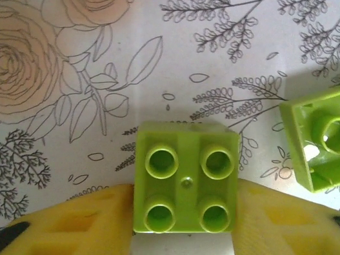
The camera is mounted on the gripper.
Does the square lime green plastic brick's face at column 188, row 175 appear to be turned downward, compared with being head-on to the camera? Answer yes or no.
yes
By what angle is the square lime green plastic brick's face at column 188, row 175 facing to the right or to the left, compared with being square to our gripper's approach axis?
4° right
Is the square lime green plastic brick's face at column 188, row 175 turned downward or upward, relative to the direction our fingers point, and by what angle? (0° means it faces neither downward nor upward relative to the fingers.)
23° up
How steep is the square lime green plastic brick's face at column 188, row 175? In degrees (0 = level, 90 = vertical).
2°
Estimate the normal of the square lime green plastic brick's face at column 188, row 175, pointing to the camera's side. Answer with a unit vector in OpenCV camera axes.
[0.02, 0.16, -0.99]
